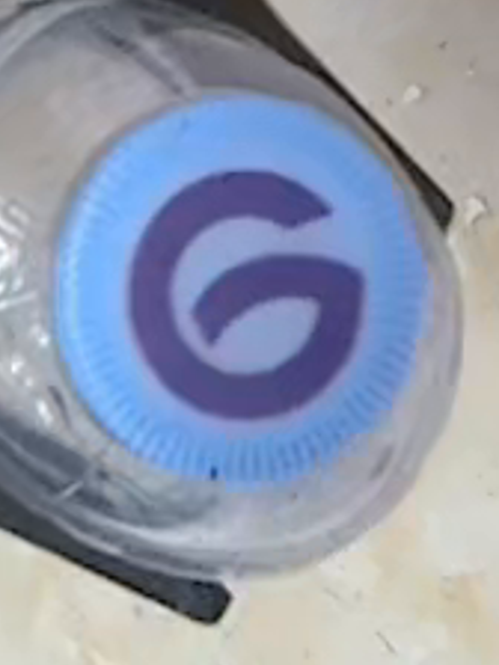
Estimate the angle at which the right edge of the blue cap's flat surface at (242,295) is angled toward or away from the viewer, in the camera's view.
Away by 7°.
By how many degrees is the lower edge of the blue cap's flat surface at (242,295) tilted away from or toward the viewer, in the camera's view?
Away by 5°.
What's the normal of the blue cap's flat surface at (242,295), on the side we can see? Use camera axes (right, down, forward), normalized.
(0.13, 0.11, -0.99)
